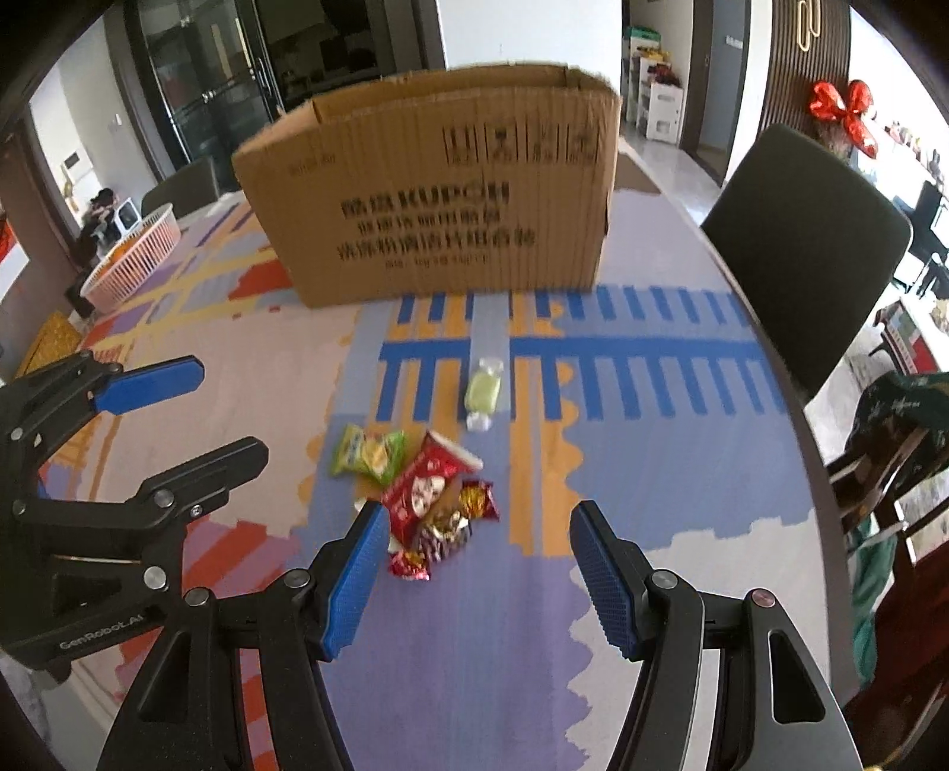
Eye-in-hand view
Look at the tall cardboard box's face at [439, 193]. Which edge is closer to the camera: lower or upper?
Upper
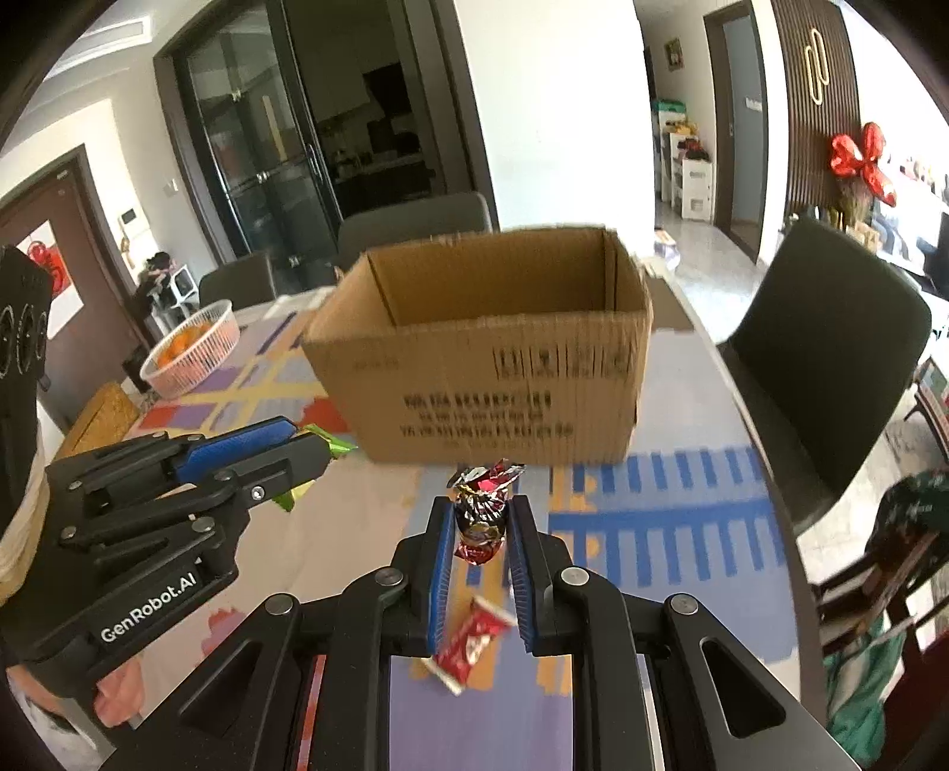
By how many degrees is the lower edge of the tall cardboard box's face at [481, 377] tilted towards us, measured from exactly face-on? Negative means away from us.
-45
